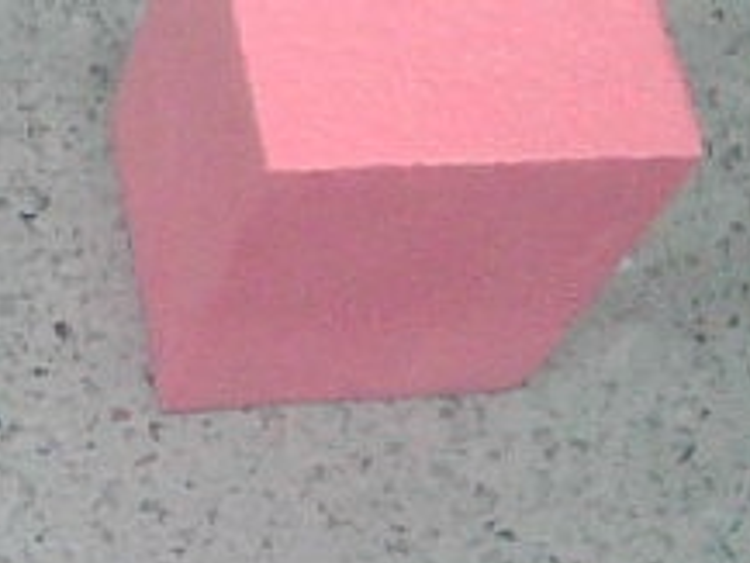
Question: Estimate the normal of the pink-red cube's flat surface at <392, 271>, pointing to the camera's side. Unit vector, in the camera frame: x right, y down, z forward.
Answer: [0.20, 0.81, -0.55]

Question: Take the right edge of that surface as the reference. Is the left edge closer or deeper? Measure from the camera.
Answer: closer

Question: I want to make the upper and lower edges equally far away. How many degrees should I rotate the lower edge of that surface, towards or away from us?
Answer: turn it towards us by 56°

